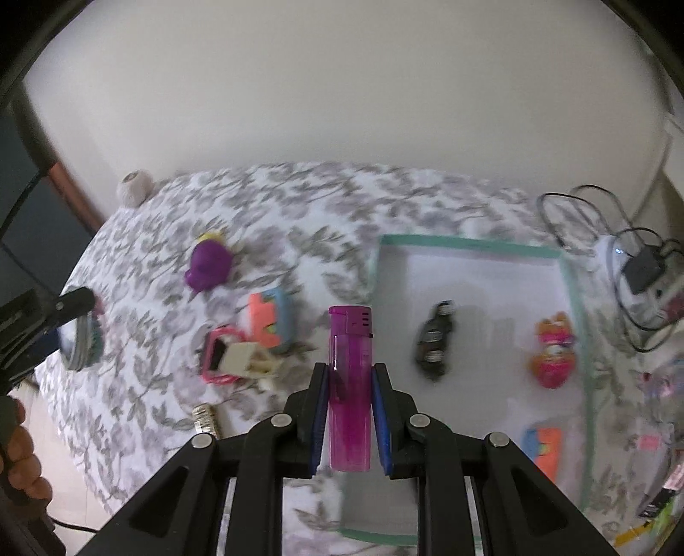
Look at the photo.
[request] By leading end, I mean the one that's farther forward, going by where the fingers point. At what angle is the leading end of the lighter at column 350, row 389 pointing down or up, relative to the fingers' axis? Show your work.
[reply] Ends: upper column 351, row 305; lower column 349, row 471
Axis, lower to upper (right, down, forward): (0.02, -0.96, 0.29)
Fingers: (0.02, -0.17, 0.99)
Result: 63° up.
